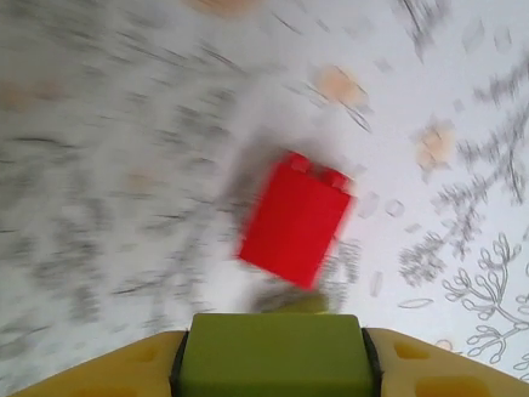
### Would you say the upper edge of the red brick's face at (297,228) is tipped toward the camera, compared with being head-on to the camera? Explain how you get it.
Normal (right, down, forward): (-0.08, 0.11, -0.99)
Result: yes

